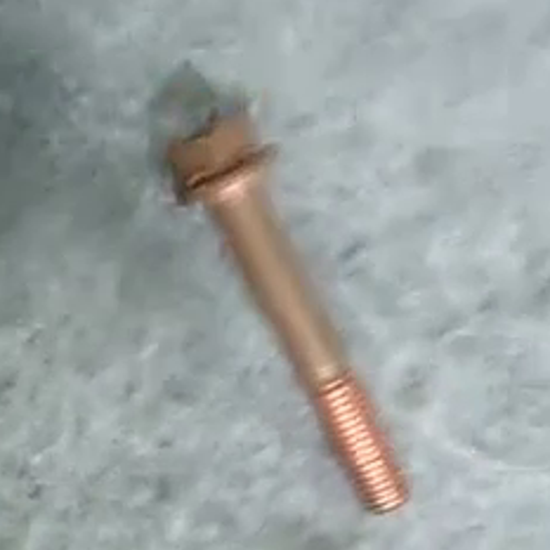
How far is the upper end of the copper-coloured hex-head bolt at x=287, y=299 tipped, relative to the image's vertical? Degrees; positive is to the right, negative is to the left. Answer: -27
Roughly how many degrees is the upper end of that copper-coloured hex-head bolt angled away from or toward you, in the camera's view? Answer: 8 degrees toward me
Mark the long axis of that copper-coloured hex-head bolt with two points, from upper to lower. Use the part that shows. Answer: x=174, y=74 and x=394, y=509
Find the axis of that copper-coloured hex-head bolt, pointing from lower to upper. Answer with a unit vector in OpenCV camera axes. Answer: x=-0.45, y=-0.88, z=-0.11
